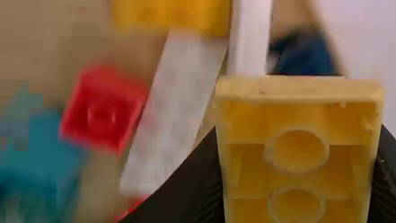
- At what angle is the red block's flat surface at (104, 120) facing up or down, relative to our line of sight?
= 25° down
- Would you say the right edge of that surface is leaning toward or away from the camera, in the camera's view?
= Toward
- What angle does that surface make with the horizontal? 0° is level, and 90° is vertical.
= 2°
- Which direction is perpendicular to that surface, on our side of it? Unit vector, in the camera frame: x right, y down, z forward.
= (-0.15, 0.40, -0.91)
